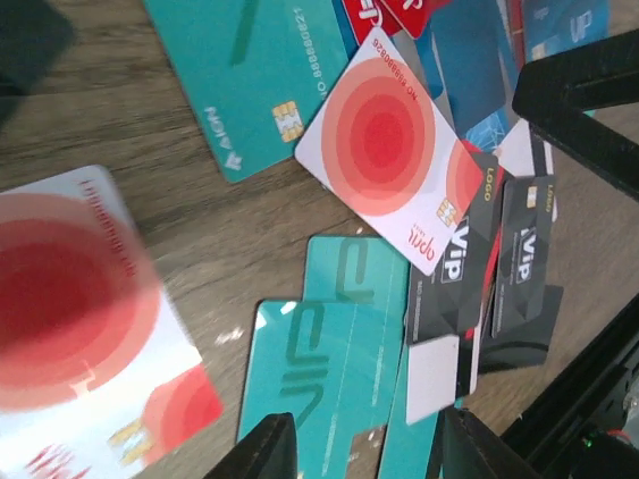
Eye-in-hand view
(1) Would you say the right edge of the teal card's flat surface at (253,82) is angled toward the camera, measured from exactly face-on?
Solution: no
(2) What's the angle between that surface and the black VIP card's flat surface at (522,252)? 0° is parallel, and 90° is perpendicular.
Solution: 3°
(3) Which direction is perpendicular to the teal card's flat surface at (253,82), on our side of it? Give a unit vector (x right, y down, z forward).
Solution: x=0.54, y=0.18, z=-0.82
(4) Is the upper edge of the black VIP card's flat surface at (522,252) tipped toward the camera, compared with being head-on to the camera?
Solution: yes
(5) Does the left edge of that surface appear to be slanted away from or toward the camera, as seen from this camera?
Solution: toward
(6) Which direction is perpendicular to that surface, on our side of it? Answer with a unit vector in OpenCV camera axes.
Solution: x=0.57, y=0.16, z=-0.80
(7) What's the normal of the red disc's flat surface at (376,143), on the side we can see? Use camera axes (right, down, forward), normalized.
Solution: x=0.56, y=0.18, z=-0.81
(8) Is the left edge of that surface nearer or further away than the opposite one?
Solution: nearer
